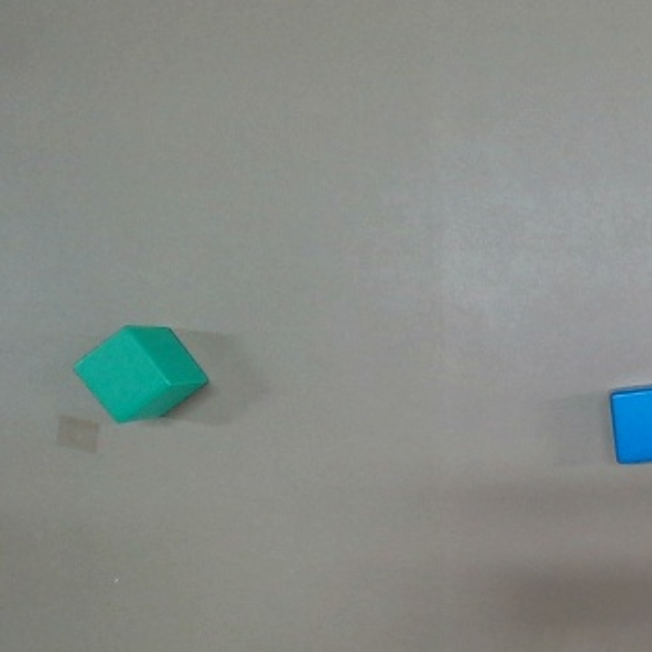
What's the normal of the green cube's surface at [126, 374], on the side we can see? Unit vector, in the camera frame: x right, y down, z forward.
x=-0.34, y=0.00, z=-0.94
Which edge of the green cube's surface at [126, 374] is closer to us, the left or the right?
The right edge
